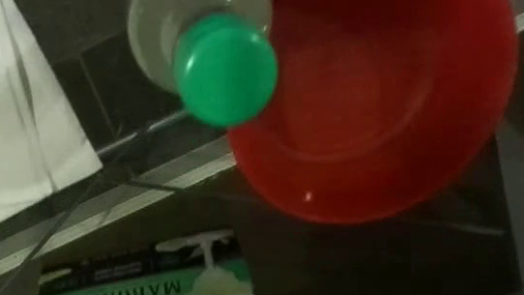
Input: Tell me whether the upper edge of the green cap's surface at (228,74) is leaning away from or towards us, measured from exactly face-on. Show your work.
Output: Normal (right, down, forward): (0.16, 0.32, -0.93)
Result: Towards
